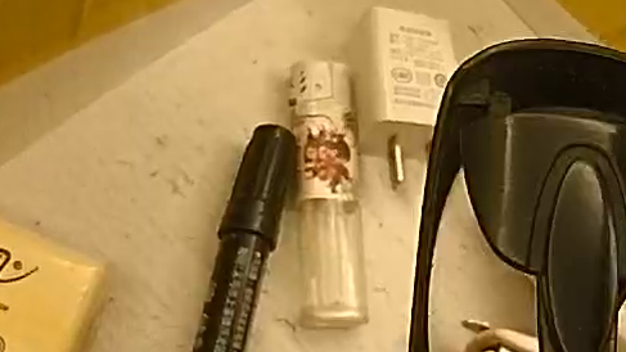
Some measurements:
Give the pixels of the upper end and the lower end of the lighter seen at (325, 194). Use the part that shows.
(319, 59) and (335, 329)
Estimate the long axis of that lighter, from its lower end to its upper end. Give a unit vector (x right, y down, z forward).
(-0.05, -0.93, 0.36)
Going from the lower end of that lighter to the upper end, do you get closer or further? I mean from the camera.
Further
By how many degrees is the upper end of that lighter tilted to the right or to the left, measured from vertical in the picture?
To the left by 4 deg
